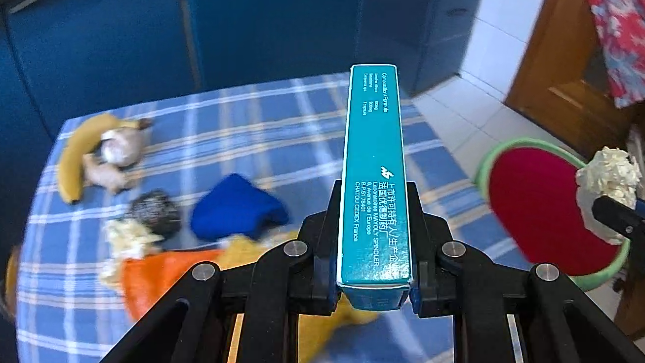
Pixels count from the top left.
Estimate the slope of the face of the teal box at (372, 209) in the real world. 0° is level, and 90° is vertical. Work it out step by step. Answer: Normal (right, down, forward): [-0.16, -0.50, -0.85]
Up: [0.01, -0.61, -0.79]
Result: 12 degrees.
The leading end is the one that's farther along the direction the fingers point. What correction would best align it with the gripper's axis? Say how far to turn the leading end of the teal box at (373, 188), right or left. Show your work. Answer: Ends: upper (375, 64); lower (372, 310)
Axis, lower to upper (right, down, forward): [0.11, -0.86, 0.49]
Fingers: [0.16, -0.48, 0.86]
Result: Turn it 1 degree left.
